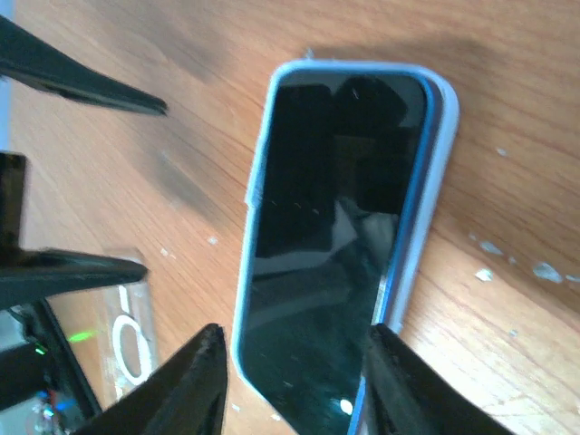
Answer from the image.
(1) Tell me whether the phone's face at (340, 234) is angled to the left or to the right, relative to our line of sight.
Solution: left
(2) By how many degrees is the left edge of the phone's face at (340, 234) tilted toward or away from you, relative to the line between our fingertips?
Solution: away by 41°
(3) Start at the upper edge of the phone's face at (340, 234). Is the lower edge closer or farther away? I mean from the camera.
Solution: farther away
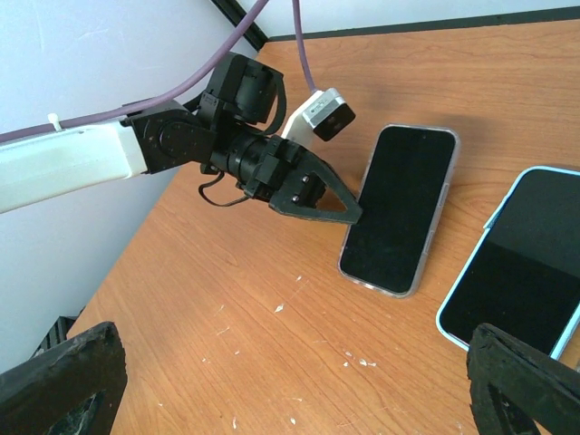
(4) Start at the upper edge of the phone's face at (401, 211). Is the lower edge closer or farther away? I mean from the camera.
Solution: closer
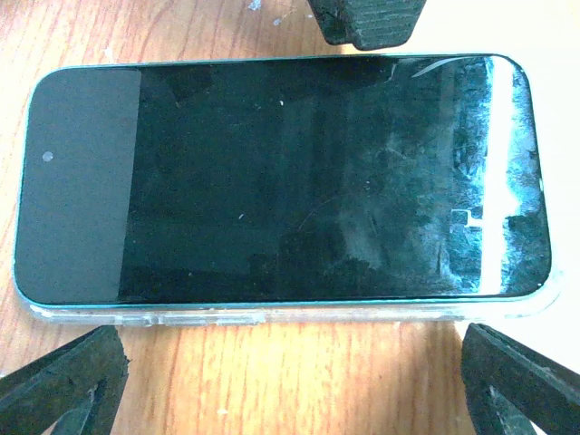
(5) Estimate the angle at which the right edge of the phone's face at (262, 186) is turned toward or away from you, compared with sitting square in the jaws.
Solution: toward by 2°
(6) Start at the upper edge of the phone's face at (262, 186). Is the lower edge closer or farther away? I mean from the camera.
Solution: closer
